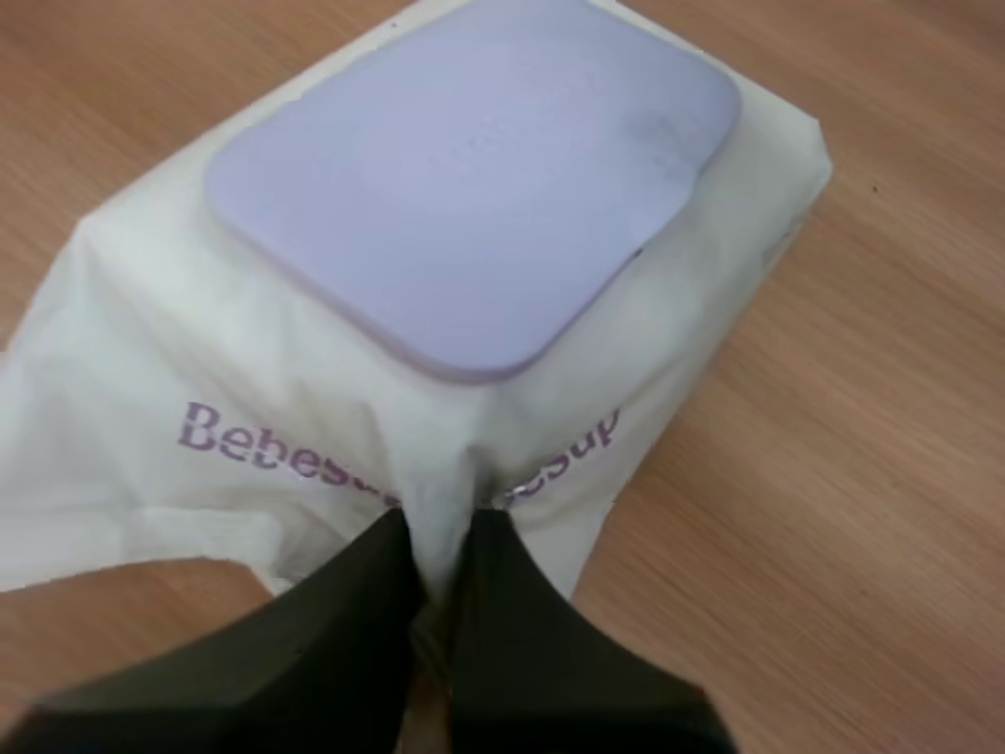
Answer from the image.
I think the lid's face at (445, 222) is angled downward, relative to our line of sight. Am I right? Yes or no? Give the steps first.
Normal (right, down, forward): x=0.13, y=-0.35, z=-0.93
Result: No.
